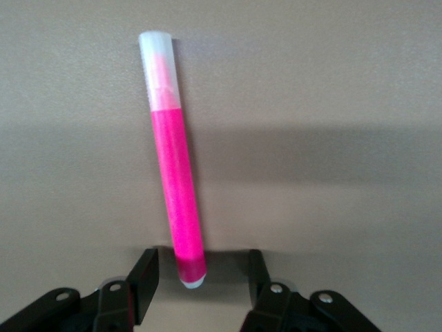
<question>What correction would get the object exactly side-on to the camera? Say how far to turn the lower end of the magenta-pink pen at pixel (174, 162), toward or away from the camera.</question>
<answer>turn it 7° toward the camera</answer>
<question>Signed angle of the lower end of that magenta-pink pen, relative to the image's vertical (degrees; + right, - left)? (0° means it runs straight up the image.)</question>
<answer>9</answer>
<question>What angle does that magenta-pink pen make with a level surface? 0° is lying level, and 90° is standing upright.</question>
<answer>3°</answer>
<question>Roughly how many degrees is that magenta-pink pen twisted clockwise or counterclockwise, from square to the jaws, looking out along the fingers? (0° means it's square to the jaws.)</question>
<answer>6° counterclockwise</answer>
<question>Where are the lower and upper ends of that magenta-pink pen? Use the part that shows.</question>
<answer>(193, 288) and (155, 30)</answer>
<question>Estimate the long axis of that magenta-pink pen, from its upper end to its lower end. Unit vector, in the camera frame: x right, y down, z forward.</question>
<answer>x=0.12, y=0.98, z=0.14</answer>
